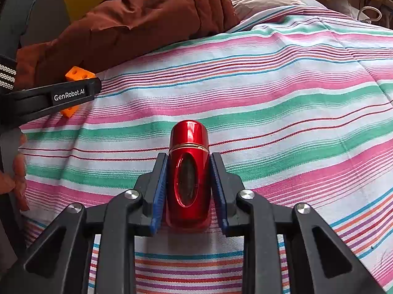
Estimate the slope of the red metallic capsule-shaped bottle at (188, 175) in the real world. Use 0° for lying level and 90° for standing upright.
10 deg

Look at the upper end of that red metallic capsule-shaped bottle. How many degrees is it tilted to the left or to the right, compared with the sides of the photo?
Right by 1 deg

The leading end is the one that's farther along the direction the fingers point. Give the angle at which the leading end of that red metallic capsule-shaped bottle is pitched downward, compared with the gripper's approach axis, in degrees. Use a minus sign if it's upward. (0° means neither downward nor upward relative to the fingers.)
-44

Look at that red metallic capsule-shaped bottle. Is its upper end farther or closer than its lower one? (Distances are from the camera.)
Farther

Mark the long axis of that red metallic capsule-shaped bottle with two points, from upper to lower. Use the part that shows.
(189, 120) and (187, 229)

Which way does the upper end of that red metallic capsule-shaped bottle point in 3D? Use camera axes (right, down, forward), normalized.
[0.00, -0.94, 0.34]

